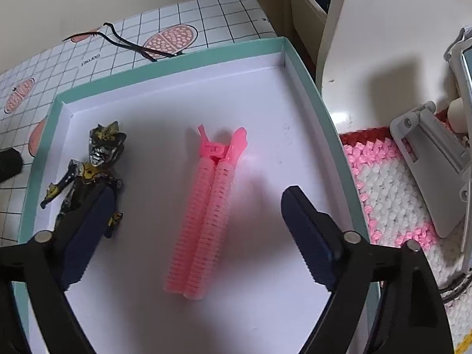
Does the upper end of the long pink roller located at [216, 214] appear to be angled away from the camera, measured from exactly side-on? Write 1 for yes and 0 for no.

1

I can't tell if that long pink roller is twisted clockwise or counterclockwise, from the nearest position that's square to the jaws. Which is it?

Clockwise

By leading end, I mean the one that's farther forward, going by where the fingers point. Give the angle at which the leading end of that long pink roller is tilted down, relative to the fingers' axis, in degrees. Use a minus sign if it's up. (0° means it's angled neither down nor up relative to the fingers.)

-44

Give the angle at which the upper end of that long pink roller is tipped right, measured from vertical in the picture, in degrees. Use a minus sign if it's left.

15

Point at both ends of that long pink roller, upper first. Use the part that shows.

[237, 126] and [192, 299]

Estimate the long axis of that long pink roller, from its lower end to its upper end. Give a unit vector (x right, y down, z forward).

(0.20, -0.92, 0.33)

